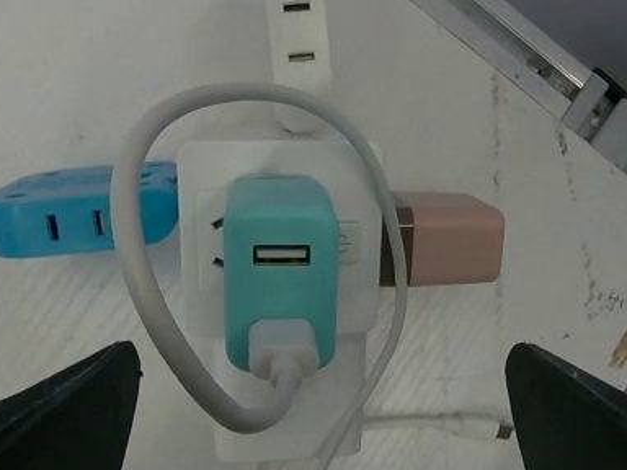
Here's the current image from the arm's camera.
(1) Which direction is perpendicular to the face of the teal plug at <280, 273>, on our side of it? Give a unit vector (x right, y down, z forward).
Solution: [0.01, 0.16, -0.99]
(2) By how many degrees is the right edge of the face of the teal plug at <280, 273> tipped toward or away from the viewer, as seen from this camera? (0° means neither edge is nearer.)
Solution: Toward by 3°
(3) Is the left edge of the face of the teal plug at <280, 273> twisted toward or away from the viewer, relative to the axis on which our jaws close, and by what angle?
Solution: Toward by 2°
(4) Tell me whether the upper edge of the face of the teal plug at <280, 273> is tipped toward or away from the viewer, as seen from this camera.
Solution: Toward
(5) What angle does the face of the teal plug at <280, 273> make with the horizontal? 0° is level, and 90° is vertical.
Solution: 16°
